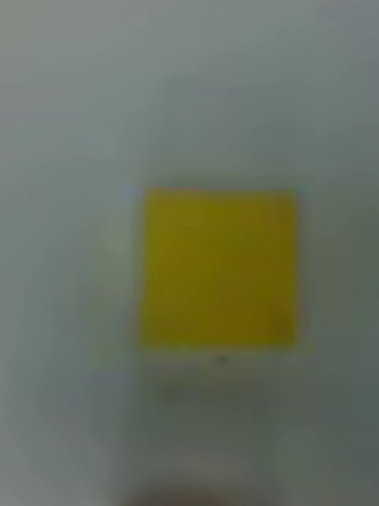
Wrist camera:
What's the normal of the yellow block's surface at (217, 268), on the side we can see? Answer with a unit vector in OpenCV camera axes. [0.13, -0.16, -0.98]
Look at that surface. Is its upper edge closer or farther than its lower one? Farther
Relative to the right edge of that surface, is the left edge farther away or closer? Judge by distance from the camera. Closer
